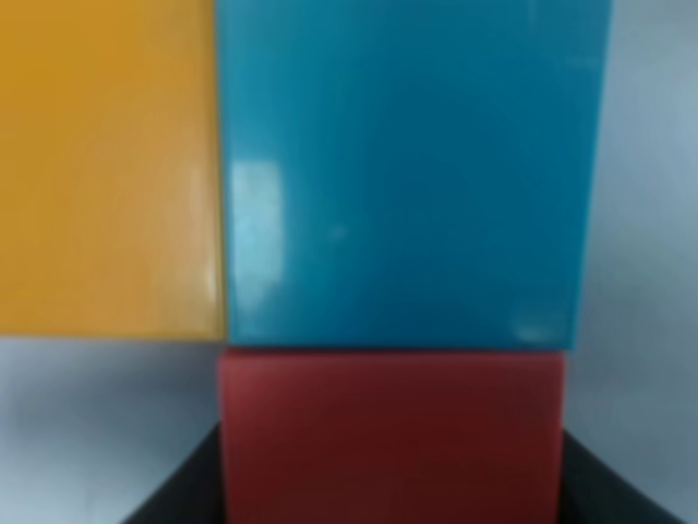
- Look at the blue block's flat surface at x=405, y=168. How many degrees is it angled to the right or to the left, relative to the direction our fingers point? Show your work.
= Normal (right, down, forward): [-0.03, 0.21, -0.98]
Fingers: [-0.03, -0.38, 0.92]
Result: 4° to the left
